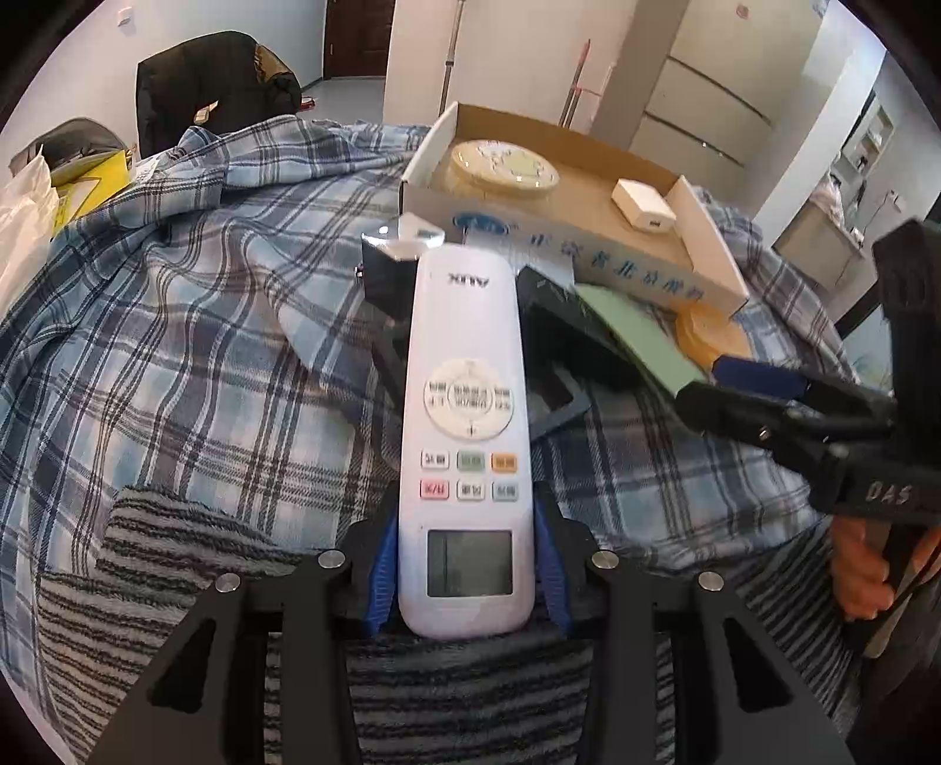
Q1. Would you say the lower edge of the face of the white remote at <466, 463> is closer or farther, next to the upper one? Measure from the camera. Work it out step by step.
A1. Normal (right, down, forward): [0.16, -0.44, -0.88]
Result: closer

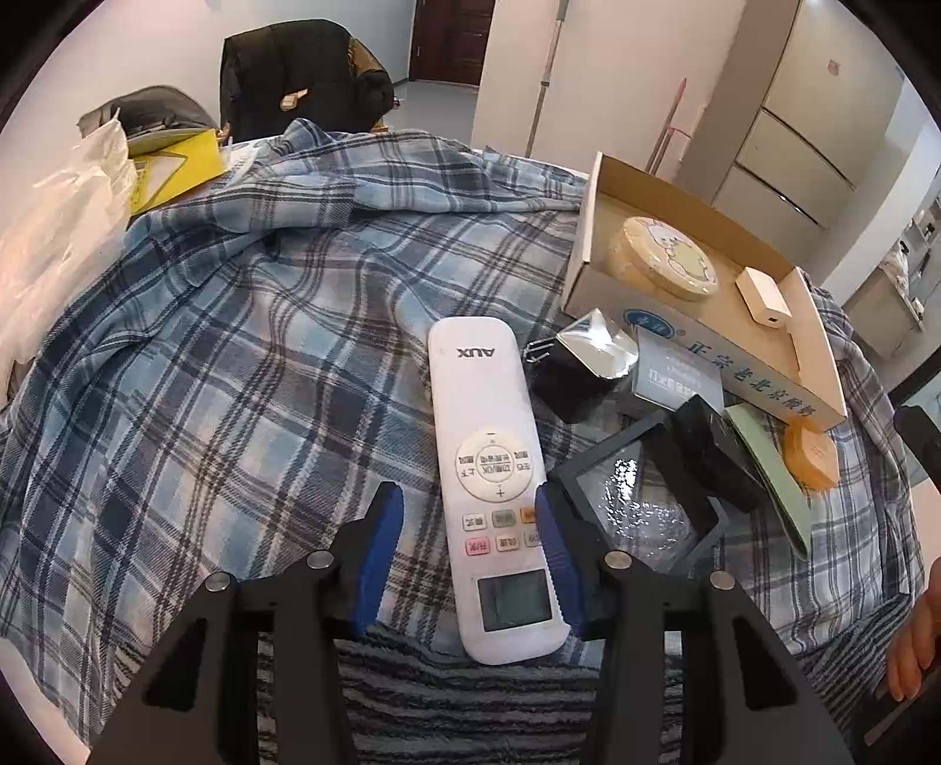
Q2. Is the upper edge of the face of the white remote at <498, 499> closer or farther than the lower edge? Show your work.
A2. Normal (right, down, forward): [0.05, -0.49, -0.87]
Result: farther

